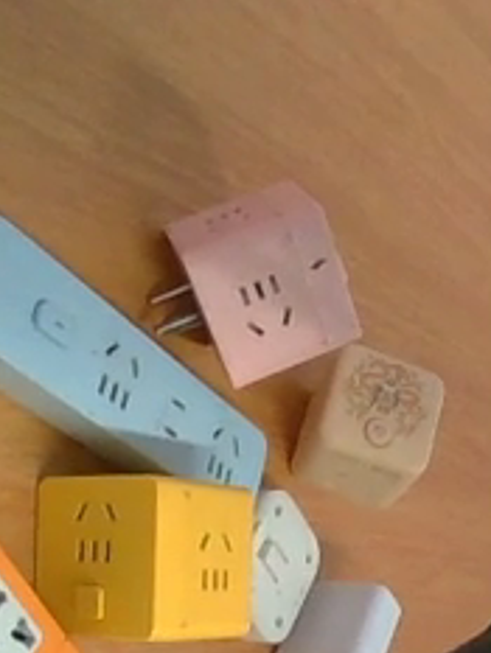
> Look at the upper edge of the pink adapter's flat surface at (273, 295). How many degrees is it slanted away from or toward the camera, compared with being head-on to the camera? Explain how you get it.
Normal (right, down, forward): [0.20, 0.33, -0.92]
Result: 19° toward.
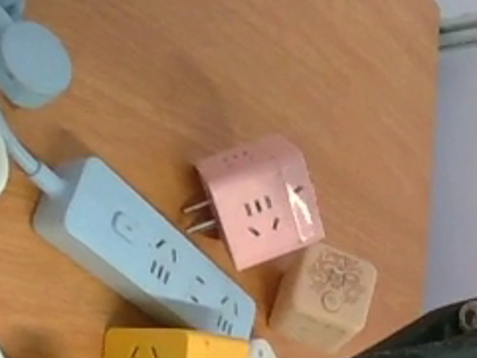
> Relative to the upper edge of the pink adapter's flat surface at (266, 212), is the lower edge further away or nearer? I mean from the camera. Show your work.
Normal (right, down, forward): [0.21, 0.26, -0.94]
Result: Further away.
